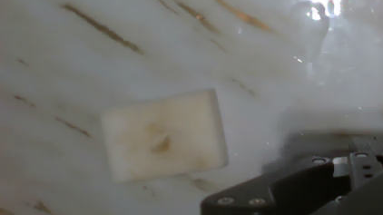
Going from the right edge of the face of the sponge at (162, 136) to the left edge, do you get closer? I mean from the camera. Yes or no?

no

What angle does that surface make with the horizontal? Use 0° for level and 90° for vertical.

0°

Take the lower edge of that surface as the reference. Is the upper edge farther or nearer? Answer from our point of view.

nearer

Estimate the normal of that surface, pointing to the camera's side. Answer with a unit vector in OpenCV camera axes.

[-0.27, 0.11, -0.96]

